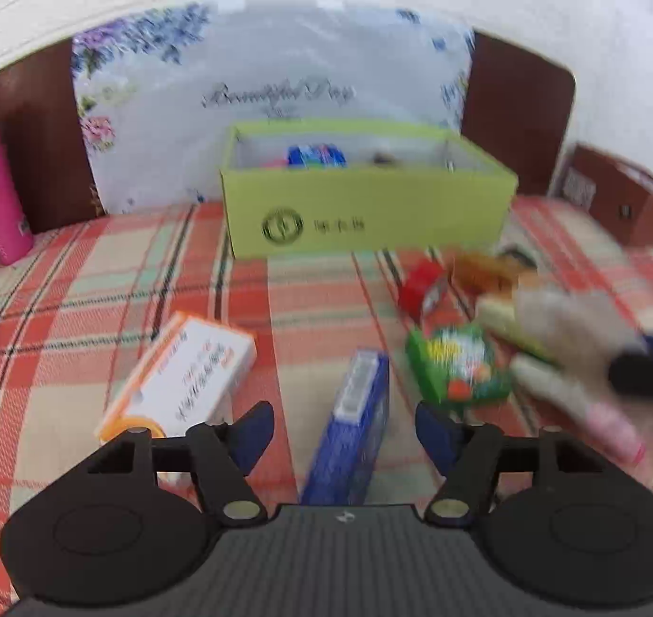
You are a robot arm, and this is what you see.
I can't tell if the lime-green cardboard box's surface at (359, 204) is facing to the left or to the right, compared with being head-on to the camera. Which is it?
To the right
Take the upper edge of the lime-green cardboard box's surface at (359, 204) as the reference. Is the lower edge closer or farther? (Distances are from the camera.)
Farther
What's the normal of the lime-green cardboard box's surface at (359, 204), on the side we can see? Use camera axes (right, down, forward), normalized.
(0.17, 0.71, -0.68)
